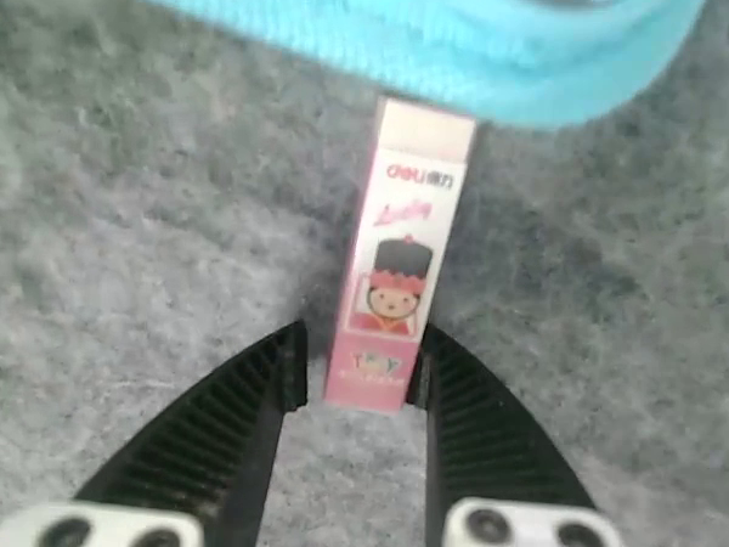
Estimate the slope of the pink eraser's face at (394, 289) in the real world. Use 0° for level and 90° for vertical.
1°.
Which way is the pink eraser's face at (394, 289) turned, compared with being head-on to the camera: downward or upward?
Down.
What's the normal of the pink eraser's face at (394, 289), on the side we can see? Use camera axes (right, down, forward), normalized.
[0.06, 0.40, -0.91]
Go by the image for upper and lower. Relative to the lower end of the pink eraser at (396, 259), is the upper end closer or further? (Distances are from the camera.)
Closer.
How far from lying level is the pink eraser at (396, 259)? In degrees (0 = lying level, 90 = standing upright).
1°.
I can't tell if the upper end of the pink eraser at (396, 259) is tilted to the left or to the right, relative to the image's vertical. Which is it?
Right.
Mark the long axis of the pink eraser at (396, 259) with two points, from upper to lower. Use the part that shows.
(434, 106) and (359, 411)
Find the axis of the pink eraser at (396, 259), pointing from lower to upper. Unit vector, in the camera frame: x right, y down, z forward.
[0.21, -0.91, -0.37]
